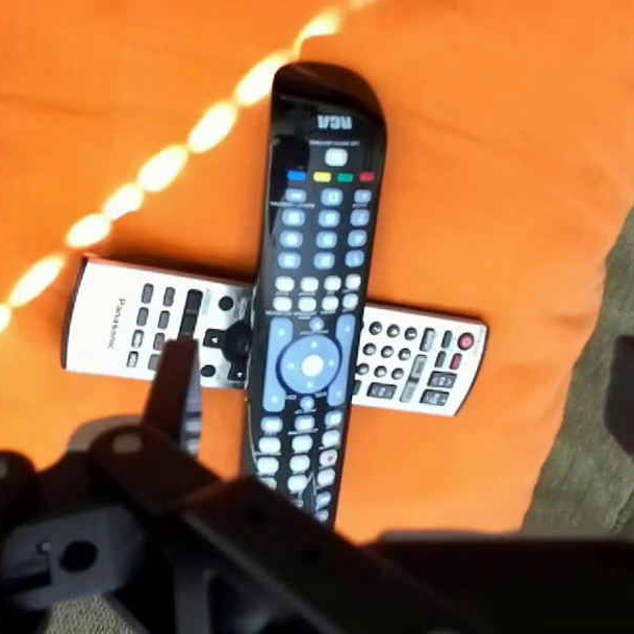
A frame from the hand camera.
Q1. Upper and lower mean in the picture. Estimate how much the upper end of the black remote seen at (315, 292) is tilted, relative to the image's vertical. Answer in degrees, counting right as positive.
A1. 6

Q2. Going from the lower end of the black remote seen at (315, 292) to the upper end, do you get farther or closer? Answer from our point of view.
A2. closer

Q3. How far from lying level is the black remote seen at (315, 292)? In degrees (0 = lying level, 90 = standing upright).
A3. 7°

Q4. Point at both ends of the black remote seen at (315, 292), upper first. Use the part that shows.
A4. (340, 66) and (289, 521)

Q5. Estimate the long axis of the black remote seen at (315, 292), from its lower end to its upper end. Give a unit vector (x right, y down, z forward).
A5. x=0.11, y=-0.96, z=-0.25

